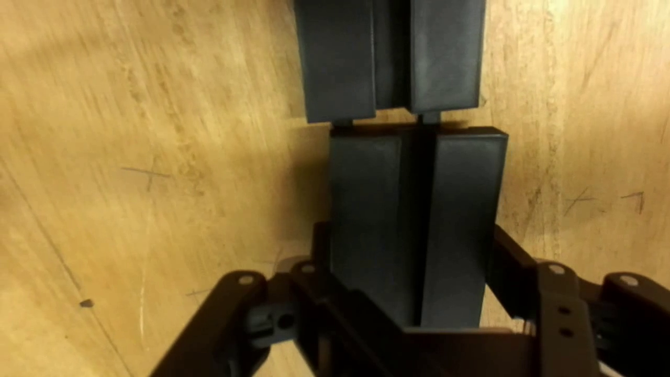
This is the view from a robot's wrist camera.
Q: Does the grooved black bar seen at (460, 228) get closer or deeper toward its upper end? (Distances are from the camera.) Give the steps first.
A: Ends: upper (474, 126); lower (447, 332)
Axis, lower to upper (right, down, forward): x=-0.01, y=-0.93, z=-0.38
Result: Closer
